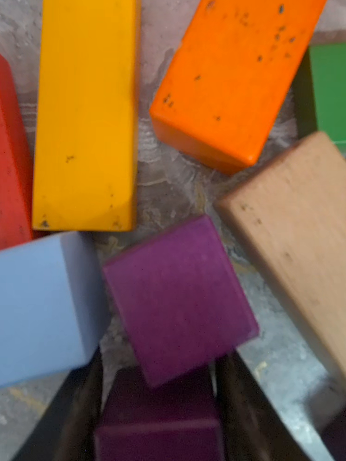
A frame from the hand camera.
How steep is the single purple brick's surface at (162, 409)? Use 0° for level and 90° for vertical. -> 90 deg
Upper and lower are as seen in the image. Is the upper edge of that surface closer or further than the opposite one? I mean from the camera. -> further
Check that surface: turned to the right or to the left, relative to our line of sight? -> left
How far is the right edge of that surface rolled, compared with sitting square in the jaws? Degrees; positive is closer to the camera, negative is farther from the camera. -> 5
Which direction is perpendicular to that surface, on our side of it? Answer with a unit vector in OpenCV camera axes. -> x=-0.09, y=-0.99, z=-0.06
